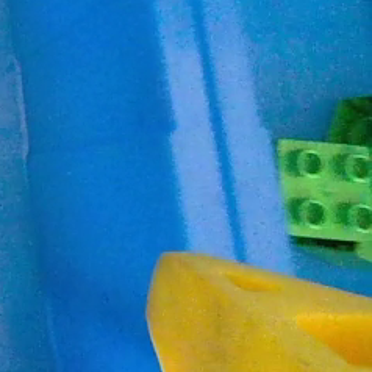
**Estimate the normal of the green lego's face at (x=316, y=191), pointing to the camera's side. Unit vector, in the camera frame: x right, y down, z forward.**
x=0.50, y=0.00, z=-0.86

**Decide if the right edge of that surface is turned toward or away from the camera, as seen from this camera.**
Away from the camera

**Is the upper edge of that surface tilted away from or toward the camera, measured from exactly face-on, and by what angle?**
1° away from the camera

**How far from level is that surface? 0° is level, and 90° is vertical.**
3°

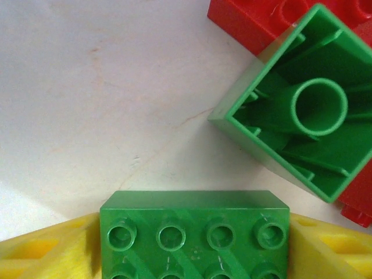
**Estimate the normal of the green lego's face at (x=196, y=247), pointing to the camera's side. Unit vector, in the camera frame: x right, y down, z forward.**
x=0.01, y=0.04, z=-1.00

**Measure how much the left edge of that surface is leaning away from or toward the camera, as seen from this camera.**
3° toward the camera

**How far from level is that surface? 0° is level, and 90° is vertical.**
2°

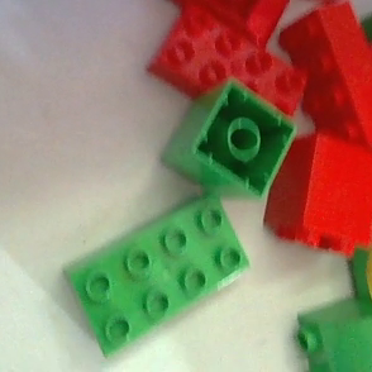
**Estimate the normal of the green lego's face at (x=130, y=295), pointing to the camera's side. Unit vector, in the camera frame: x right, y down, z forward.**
x=0.28, y=-0.03, z=-0.96

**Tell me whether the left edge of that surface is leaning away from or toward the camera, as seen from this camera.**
Toward the camera

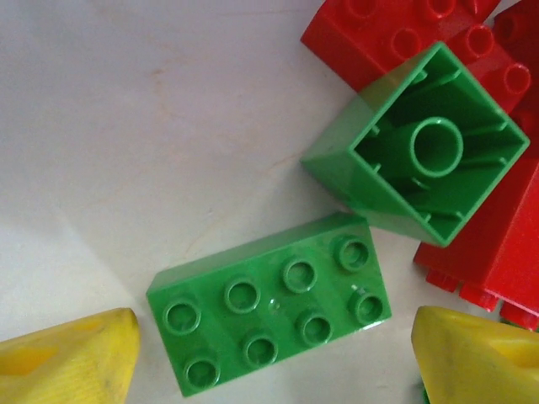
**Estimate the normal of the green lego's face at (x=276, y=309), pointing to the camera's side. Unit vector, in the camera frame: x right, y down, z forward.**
x=0.14, y=0.04, z=-0.99

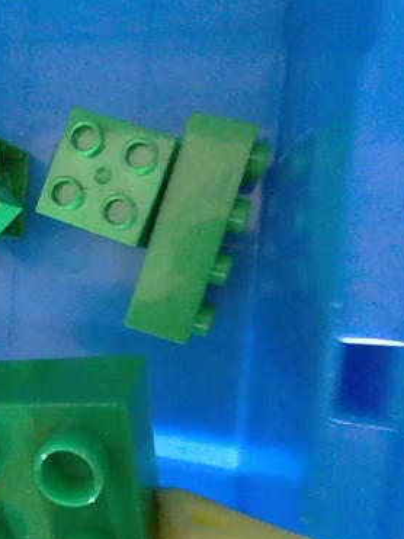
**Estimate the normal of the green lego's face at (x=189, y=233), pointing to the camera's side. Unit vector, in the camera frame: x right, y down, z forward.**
x=0.00, y=0.03, z=-1.00

